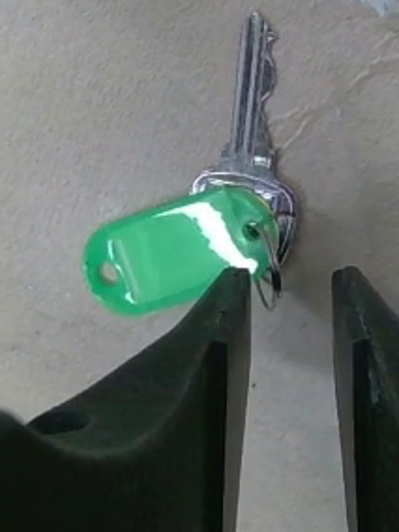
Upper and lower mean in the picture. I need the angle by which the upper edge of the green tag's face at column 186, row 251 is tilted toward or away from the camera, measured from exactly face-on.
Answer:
13 degrees toward.
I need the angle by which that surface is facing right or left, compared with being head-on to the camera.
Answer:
26 degrees left.
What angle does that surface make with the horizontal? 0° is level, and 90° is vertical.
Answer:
4 degrees.
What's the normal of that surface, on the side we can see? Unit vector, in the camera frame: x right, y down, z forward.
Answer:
[-0.42, 0.22, -0.88]
